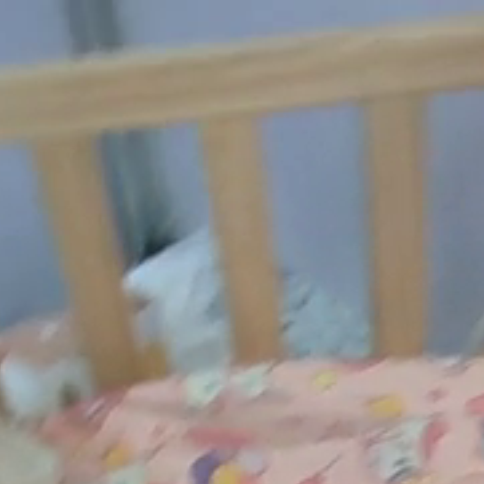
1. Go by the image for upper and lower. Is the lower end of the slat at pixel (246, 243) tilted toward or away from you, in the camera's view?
away from me
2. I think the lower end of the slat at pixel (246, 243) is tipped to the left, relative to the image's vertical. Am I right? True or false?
false
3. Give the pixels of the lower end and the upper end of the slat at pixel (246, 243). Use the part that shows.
(263, 361) and (228, 117)
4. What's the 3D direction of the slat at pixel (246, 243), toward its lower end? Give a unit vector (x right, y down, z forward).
x=0.11, y=0.88, z=0.47
